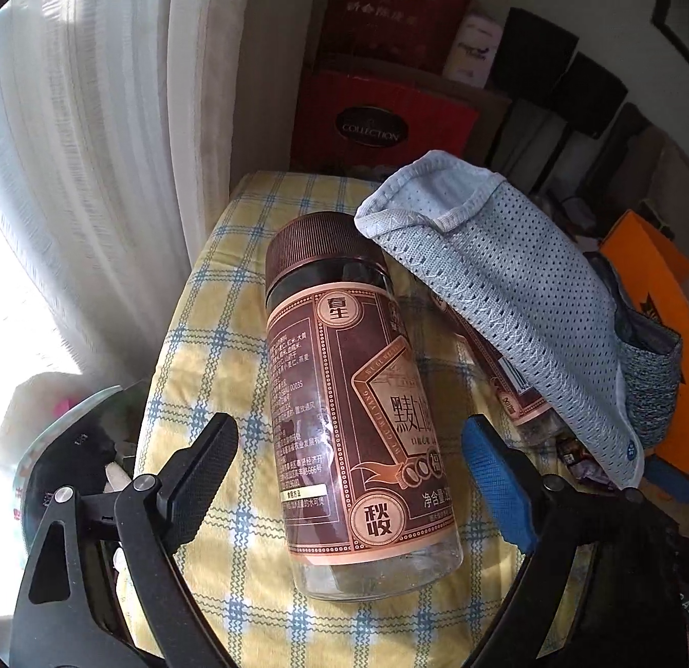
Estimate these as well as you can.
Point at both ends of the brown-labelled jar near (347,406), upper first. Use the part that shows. (322,211) and (376,598)
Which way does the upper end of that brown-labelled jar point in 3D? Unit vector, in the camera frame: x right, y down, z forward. [-0.12, -0.86, 0.50]
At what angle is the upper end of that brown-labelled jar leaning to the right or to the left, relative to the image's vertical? 8° left
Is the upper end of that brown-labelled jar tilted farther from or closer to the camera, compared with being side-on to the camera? farther
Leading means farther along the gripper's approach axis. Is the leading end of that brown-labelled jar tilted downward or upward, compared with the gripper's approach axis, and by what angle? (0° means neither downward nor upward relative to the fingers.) 44° up
